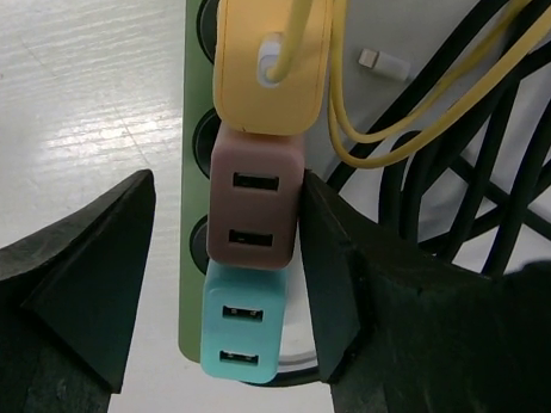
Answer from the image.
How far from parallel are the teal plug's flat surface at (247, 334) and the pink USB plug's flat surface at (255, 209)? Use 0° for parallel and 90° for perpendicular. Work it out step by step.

Normal (right, down, forward): (-0.02, 0.45, -0.89)
Other normal: (-0.02, 0.44, -0.90)
Result: 1°

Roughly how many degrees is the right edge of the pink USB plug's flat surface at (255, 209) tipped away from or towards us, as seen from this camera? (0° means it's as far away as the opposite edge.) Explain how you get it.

Normal (right, down, forward): (-0.02, 0.44, -0.90)
Result: 4° towards

